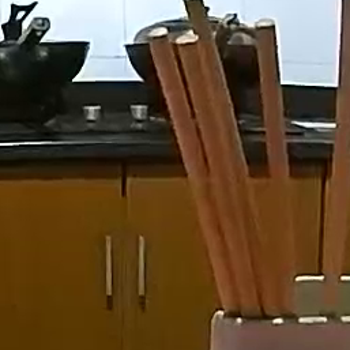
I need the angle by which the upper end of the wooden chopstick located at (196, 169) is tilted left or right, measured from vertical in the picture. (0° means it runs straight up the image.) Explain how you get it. Ends: upper (158, 31); lower (231, 308)
Result: 15° left
